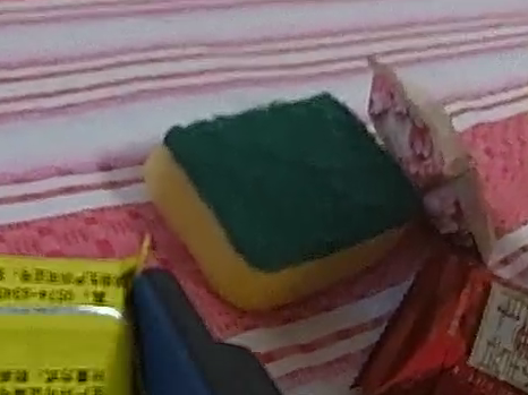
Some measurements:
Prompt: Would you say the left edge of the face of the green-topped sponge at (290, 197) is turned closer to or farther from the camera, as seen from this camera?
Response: closer

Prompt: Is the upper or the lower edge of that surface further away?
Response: upper

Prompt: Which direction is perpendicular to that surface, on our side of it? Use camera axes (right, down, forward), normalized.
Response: [0.30, -0.64, -0.71]

